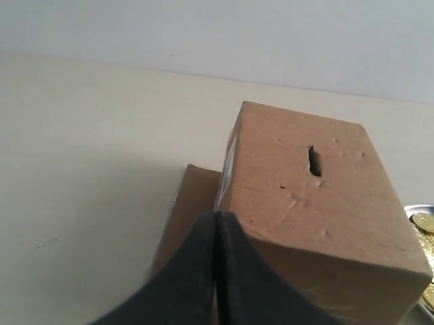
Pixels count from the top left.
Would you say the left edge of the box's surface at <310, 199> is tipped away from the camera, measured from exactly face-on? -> no
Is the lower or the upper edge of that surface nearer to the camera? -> lower
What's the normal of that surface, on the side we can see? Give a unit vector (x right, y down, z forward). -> x=0.16, y=-0.78, z=-0.61
